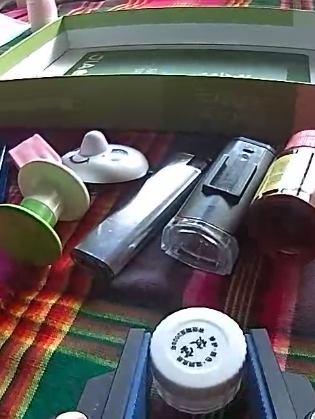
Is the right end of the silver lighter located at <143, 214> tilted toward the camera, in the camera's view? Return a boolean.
false
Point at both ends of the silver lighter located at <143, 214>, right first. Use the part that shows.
<202, 157> and <85, 273>
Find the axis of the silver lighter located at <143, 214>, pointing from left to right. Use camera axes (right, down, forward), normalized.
(0.58, -0.59, 0.56)
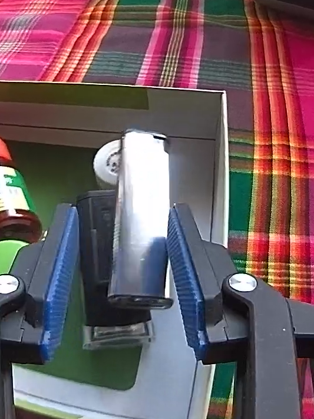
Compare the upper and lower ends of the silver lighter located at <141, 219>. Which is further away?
the upper end
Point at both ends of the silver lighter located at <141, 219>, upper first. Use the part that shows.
<145, 130> and <135, 307>
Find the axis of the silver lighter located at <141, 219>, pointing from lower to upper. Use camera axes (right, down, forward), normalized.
(0.01, -0.84, 0.54)
